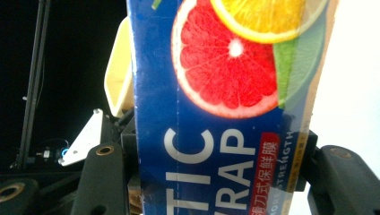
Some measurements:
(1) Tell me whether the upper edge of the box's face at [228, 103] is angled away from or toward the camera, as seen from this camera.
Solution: toward
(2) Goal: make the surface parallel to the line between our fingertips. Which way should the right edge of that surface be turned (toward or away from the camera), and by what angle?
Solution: turn it away from the camera by 6 deg
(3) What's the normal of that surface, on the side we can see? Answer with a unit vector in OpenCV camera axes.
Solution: x=-0.09, y=0.30, z=-0.95
